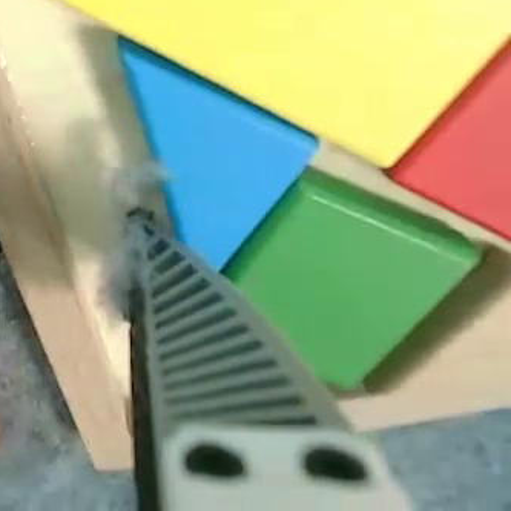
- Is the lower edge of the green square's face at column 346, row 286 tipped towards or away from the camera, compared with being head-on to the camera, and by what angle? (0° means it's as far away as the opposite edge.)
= Away by 43°.
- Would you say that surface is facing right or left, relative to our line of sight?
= Right.
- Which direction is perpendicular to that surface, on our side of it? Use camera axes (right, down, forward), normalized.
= x=0.19, y=0.63, z=-0.75
